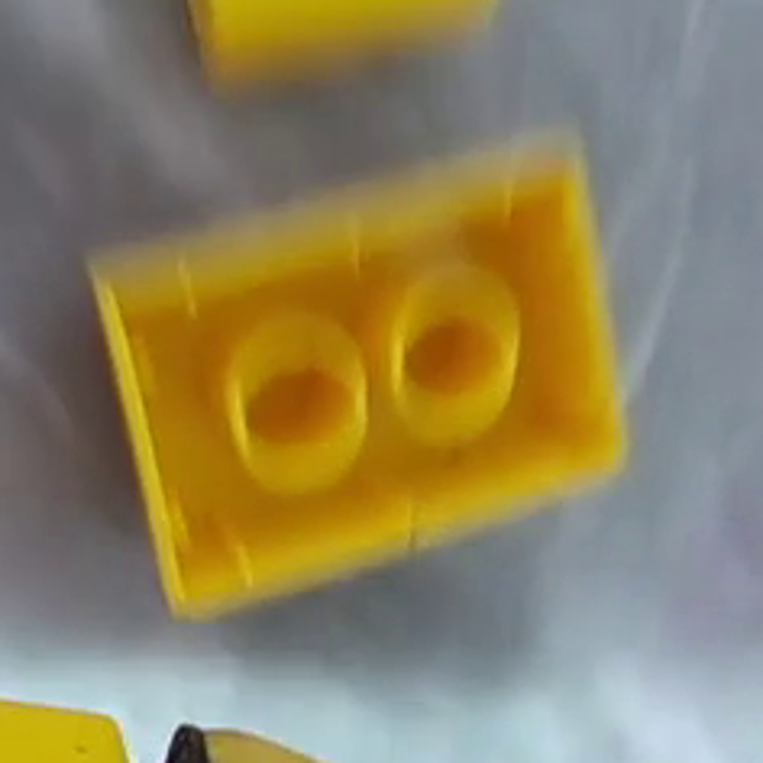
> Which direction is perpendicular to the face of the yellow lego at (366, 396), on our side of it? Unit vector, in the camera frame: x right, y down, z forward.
[0.25, 0.12, -0.96]
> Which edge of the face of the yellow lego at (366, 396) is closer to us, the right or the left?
The left edge.
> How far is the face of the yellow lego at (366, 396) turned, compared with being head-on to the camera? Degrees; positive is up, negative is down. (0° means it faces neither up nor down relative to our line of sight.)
-7
